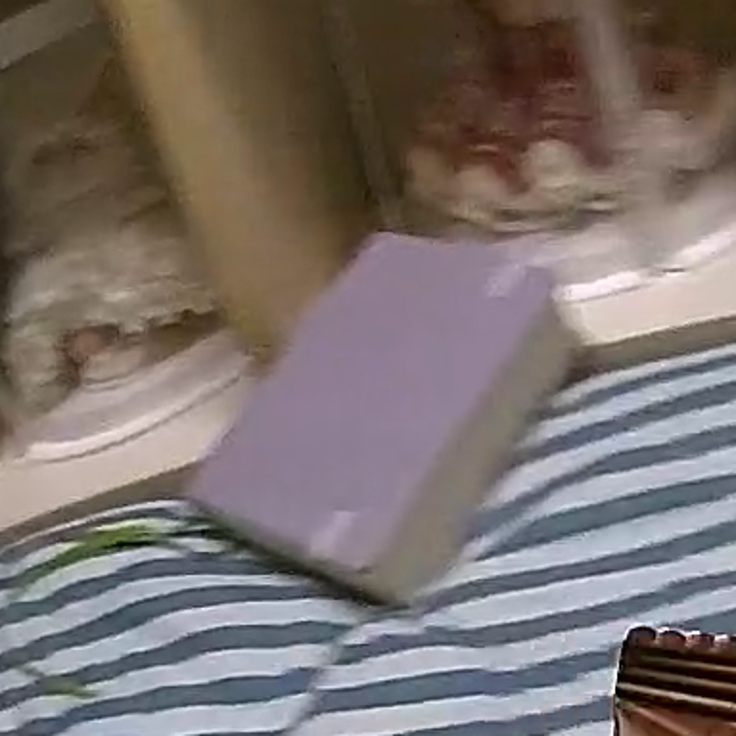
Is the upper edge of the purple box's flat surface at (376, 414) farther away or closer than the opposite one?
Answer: Farther away
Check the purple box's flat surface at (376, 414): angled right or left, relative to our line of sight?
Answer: Left
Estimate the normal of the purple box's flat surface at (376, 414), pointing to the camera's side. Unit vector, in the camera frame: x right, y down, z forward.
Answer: [-0.38, -0.60, -0.70]
